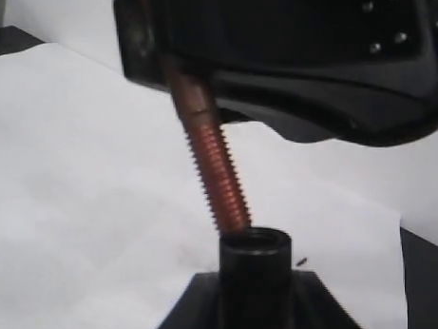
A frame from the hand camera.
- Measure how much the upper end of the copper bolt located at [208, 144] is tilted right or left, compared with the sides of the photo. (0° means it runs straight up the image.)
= 19° left
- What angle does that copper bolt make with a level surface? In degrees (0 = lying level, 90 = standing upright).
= 39°
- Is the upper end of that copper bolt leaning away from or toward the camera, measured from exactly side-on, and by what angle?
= 4° away
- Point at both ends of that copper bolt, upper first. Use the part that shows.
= [177, 51] and [238, 232]
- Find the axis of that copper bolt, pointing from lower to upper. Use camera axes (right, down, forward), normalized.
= [-0.32, -0.95, 0.03]
